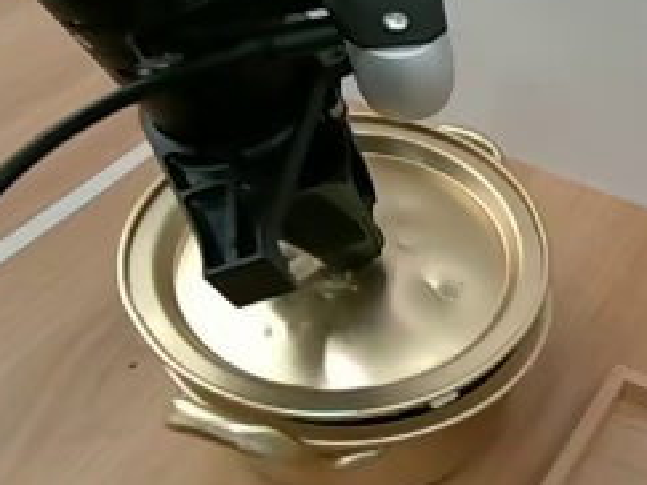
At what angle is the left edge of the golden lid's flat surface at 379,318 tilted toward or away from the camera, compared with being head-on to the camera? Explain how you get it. Normal (right, down, forward): [-0.03, -0.68, -0.73]
Result: 0 degrees
